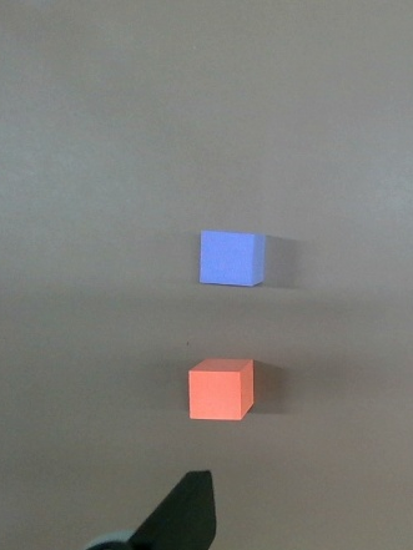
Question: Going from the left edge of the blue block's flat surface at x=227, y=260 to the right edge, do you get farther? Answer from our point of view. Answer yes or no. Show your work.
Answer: Normal (right, down, forward): (-0.33, 0.07, -0.94)
Result: No.

